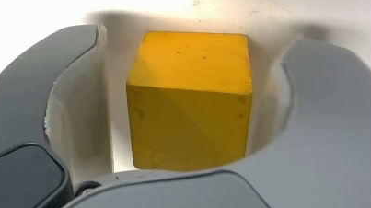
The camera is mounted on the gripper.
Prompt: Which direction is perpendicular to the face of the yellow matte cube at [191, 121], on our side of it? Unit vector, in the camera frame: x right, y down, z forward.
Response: (-0.10, 0.56, -0.82)

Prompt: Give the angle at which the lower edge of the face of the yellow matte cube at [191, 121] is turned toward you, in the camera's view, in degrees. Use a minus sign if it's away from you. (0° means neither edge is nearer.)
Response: -37

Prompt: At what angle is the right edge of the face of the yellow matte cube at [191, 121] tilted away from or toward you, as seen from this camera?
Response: toward by 6°

